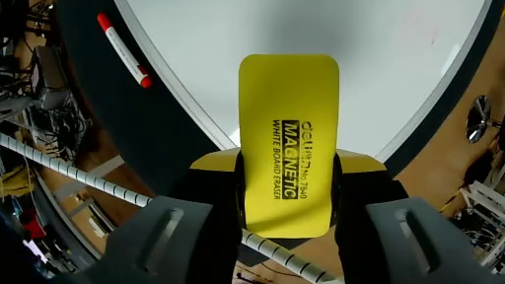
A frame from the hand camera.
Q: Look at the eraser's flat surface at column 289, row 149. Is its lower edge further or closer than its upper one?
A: Further.
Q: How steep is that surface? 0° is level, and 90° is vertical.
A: 7°.
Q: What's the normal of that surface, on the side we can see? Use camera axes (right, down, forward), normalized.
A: x=-0.14, y=0.26, z=-0.96
